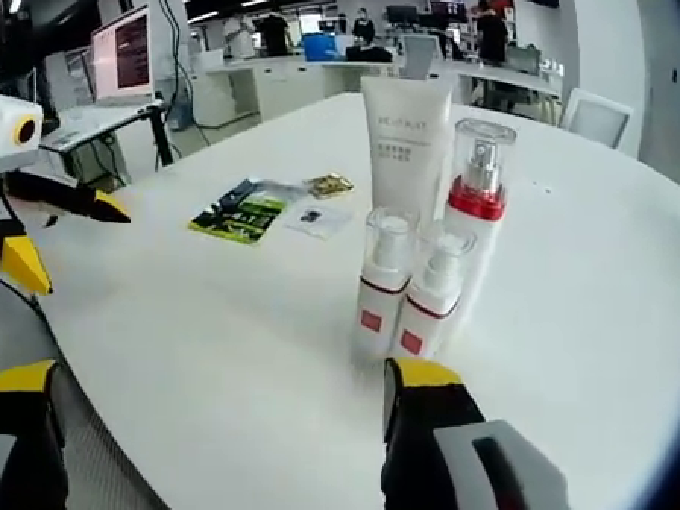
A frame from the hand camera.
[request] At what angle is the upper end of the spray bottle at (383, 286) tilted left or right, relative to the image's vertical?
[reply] 13° right
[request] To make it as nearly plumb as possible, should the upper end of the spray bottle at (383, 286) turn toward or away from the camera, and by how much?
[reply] Turn it 5° toward the camera
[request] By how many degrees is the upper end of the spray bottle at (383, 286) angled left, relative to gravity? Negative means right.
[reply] -3
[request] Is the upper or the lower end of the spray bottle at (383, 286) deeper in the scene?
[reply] Lower
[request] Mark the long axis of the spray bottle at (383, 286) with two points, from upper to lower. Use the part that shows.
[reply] (397, 210) and (362, 360)
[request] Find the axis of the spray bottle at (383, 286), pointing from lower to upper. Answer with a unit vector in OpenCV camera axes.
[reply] [0.08, -0.83, -0.55]
